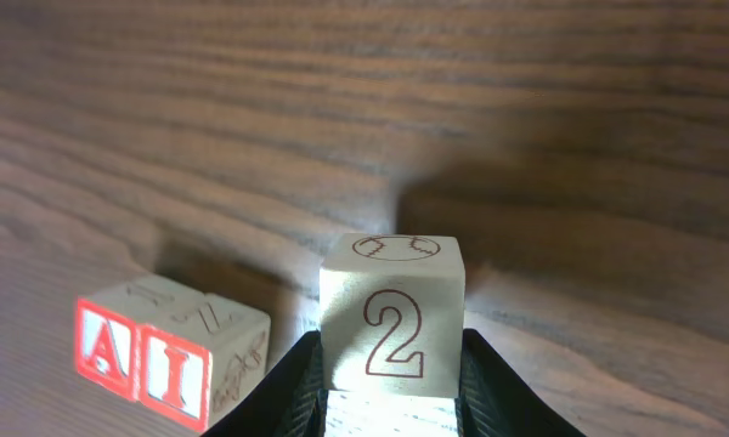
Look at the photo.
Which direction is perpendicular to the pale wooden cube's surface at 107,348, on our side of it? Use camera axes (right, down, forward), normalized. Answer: x=-0.37, y=0.13, z=-0.92
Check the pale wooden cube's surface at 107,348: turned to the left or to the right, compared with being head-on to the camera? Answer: to the left
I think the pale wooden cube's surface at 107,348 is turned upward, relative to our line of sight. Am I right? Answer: no
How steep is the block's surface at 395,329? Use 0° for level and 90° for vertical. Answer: 12 deg
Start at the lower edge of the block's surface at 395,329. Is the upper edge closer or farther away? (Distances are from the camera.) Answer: closer
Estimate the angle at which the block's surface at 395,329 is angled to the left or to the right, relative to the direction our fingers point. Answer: to the left by 7 deg
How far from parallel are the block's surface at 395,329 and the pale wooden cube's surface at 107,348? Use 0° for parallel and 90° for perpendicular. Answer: 12 deg
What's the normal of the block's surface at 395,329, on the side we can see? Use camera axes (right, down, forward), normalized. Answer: x=-0.17, y=0.13, z=-0.98
